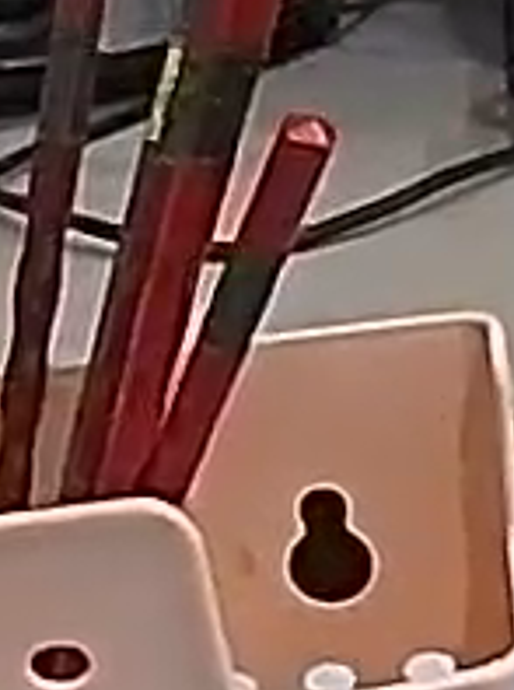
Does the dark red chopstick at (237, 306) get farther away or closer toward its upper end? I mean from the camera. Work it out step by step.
Ends: upper (316, 116); lower (159, 497)
Axis, lower to upper (right, down, forward): [0.29, -0.70, -0.65]
Result: Closer.
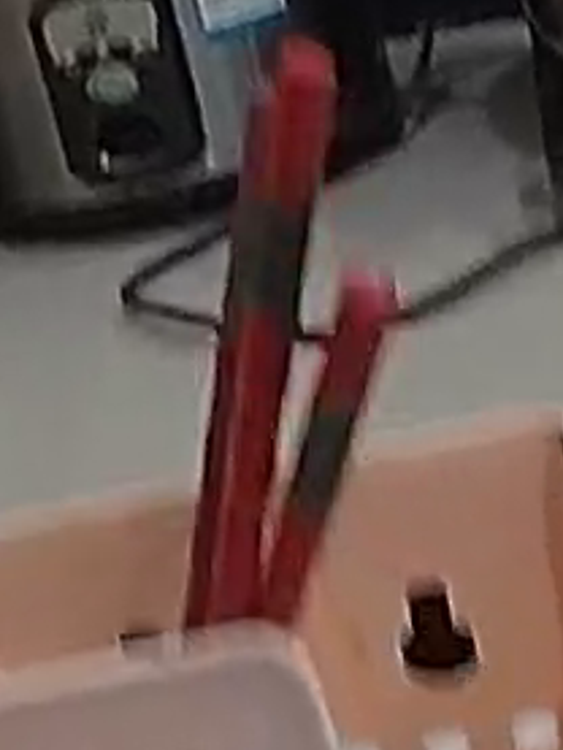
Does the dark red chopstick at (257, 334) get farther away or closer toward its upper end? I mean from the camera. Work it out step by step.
Ends: upper (301, 36); lower (213, 633)
Axis, lower to upper (right, down, forward): [0.14, -0.87, -0.48]
Result: Closer.
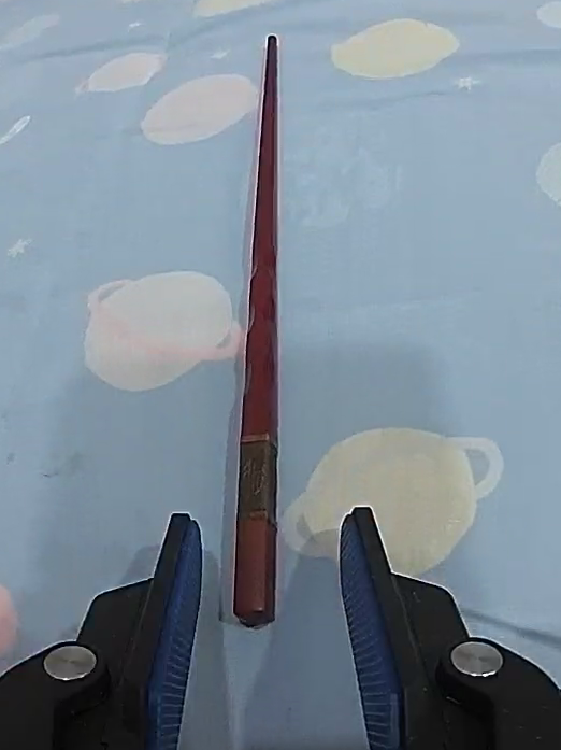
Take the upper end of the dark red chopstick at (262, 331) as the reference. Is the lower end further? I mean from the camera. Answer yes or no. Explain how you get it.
Ends: lower (253, 627); upper (272, 36)
Axis, upper to lower (right, down, forward): [-0.01, 0.79, -0.61]
Result: No.
